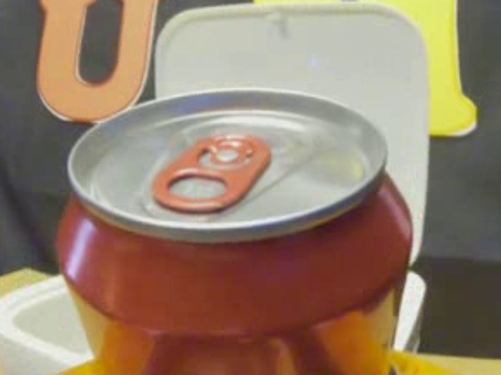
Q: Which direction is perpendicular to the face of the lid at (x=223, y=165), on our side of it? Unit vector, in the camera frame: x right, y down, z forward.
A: [-0.04, -0.81, -0.59]
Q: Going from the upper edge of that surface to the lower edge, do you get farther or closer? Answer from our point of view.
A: closer
